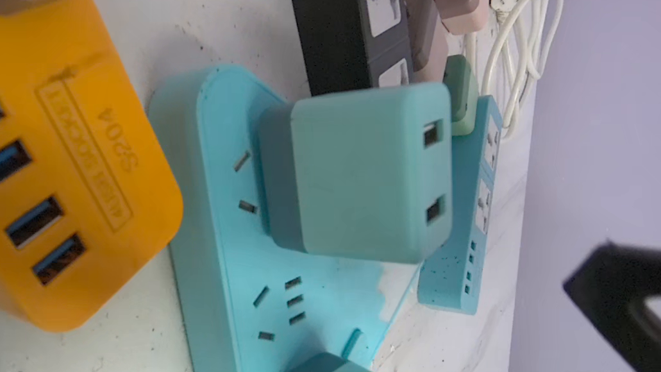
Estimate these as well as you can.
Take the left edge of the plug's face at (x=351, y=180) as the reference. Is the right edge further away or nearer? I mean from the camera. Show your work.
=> Normal (right, down, forward): [-0.47, 0.23, -0.85]
Result: Nearer
